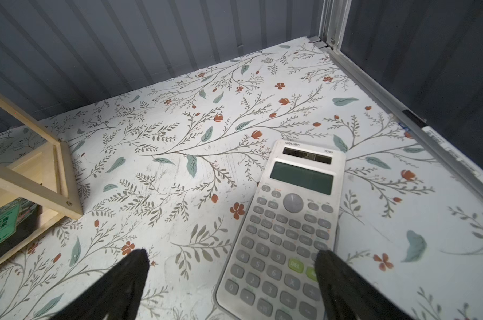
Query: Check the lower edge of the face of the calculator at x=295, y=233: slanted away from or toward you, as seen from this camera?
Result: Toward.
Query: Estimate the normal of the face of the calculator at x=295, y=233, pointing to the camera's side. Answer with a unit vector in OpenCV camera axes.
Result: (-0.09, -0.59, -0.80)
